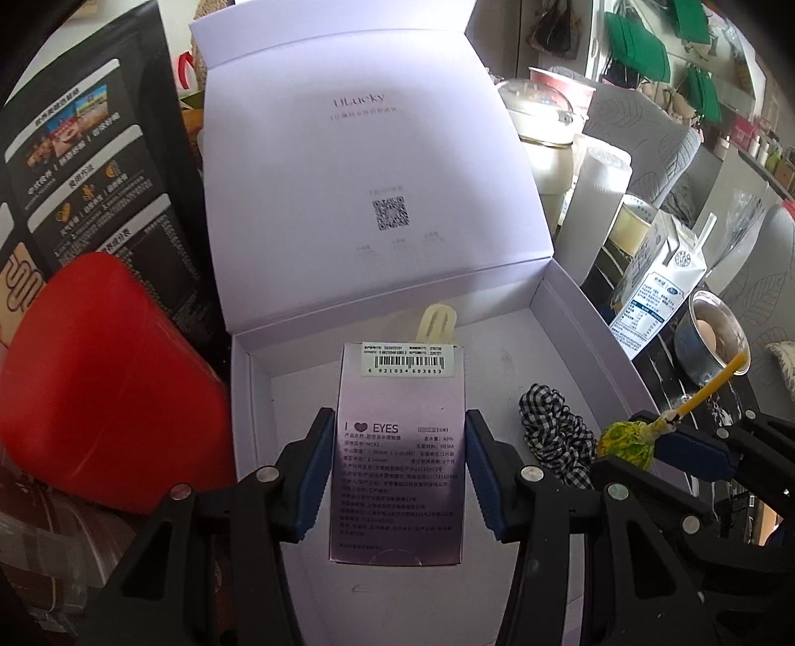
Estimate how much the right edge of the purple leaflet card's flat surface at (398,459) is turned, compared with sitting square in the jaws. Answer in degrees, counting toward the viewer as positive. 1
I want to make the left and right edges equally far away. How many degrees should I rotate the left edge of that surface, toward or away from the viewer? turn it away from the viewer by 1 degree
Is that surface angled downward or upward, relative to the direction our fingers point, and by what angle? up by 39 degrees
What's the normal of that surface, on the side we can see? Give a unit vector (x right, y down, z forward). [0.01, -0.43, -0.90]
